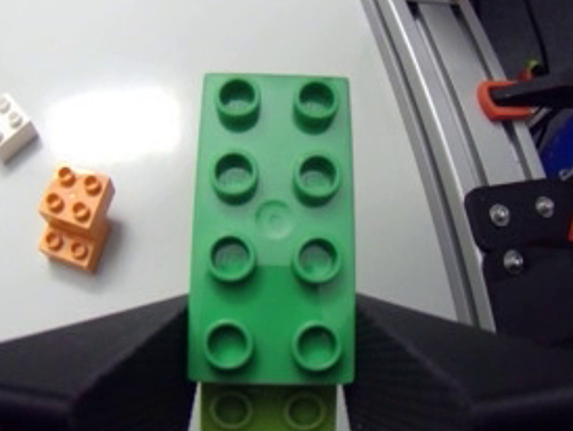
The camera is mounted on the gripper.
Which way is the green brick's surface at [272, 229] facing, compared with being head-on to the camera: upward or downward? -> Upward
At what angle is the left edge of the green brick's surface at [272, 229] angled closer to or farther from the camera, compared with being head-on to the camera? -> 2° closer to the camera
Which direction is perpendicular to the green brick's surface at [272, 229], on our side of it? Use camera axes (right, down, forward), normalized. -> (0.05, -0.26, -0.96)
